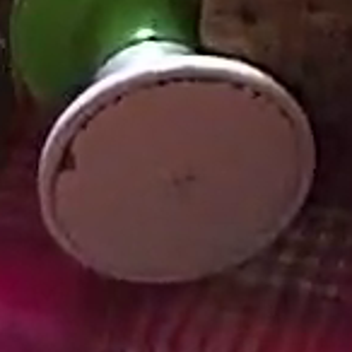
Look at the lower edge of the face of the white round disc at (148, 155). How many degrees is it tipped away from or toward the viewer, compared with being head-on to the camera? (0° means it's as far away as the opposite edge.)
43 degrees away from the viewer
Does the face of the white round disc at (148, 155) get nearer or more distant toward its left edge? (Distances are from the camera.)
nearer
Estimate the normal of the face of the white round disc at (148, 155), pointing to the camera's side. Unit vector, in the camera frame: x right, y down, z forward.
[0.13, 0.68, -0.72]
